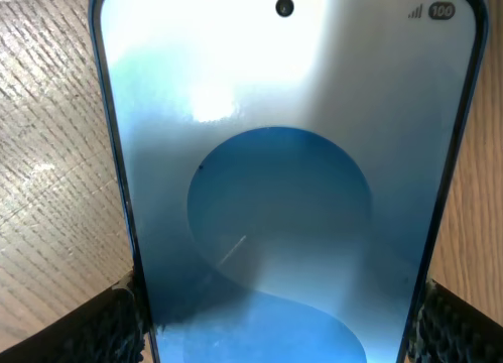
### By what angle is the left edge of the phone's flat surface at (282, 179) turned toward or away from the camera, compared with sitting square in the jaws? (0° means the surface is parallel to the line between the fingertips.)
Away by 3 deg.

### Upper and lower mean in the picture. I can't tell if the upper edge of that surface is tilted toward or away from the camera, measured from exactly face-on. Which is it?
Toward.

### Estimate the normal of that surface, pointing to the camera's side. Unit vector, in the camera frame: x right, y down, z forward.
[-0.14, 0.39, -0.91]

